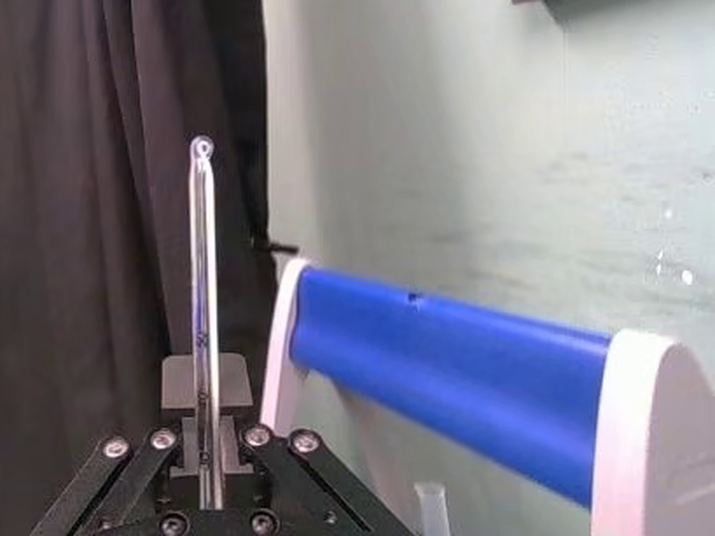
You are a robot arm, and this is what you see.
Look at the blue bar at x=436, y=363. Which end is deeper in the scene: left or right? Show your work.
Ends: right x=610, y=434; left x=291, y=305
Axis, left to right (right, down, forward): (0.54, 0.12, -0.83)
Result: left
